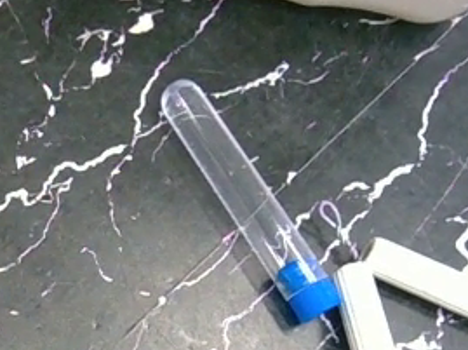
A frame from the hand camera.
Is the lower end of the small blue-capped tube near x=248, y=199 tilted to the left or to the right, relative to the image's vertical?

to the right

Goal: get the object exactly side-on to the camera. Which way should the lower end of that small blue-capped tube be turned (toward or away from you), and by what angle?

turn it 13 deg away from me

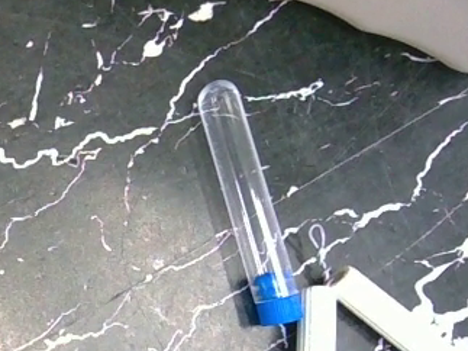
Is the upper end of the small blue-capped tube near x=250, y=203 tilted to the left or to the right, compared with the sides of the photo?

to the left

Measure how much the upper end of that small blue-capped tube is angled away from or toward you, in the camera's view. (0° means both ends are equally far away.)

6 deg away from me

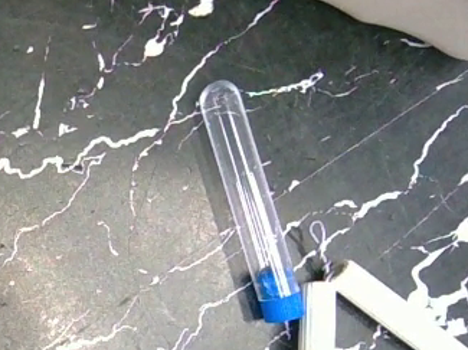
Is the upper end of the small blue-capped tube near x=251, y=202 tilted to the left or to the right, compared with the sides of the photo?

to the left

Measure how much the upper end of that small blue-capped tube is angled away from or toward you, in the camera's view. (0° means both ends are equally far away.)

2 deg toward me

